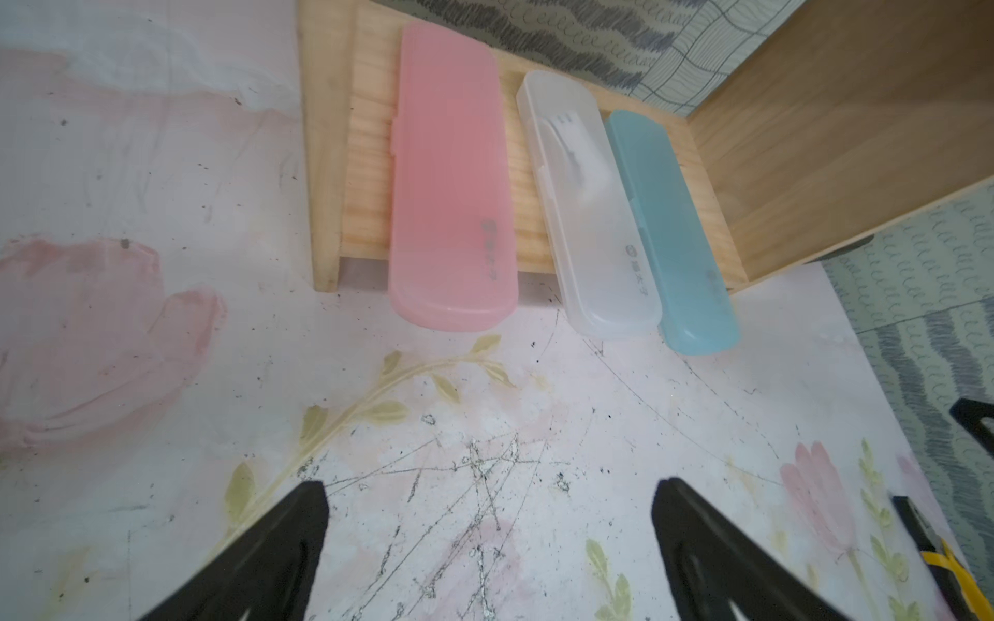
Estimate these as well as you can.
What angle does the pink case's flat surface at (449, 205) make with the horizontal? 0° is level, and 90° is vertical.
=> 2 deg
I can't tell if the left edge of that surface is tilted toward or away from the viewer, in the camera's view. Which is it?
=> toward
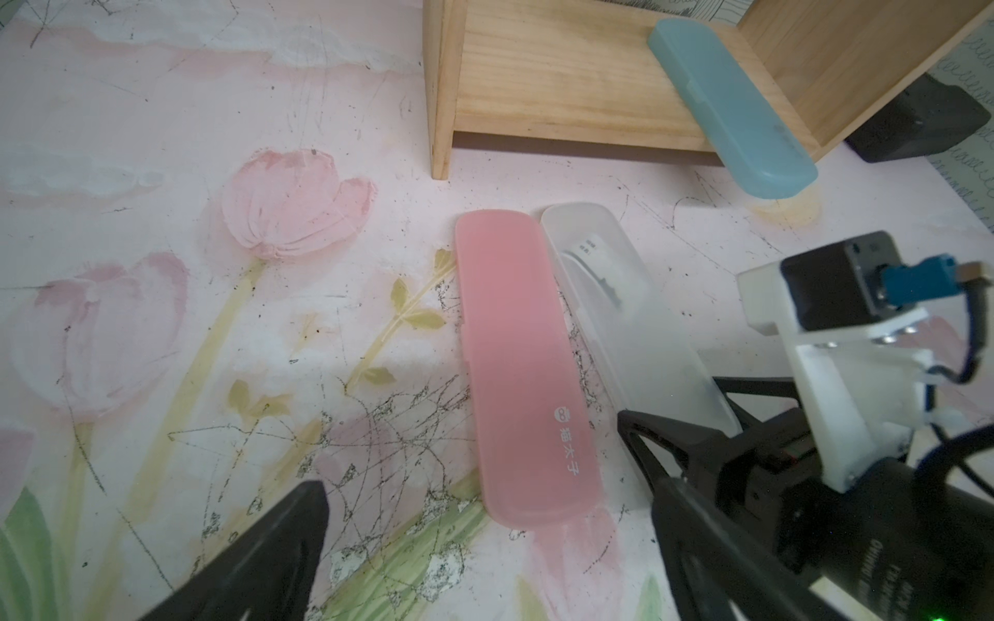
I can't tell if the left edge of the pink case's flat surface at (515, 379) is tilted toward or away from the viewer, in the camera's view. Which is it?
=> toward
